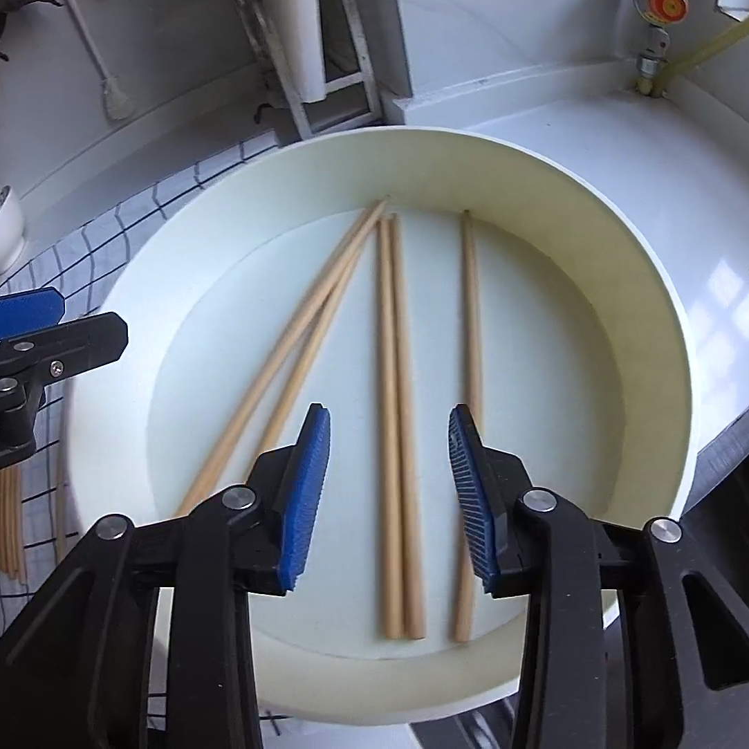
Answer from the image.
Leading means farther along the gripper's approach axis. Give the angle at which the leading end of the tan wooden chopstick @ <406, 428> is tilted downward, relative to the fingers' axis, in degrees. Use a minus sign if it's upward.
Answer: -42
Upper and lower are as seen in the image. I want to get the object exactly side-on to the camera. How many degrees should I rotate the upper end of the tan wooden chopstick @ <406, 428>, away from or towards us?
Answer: turn it towards us by 25 degrees
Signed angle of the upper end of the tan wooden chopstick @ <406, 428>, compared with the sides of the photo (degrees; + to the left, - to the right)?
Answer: 3
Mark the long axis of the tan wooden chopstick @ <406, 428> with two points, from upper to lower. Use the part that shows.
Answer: <395, 214> and <415, 638>
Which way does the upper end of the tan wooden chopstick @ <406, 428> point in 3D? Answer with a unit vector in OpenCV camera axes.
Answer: [-0.01, -0.90, 0.44]
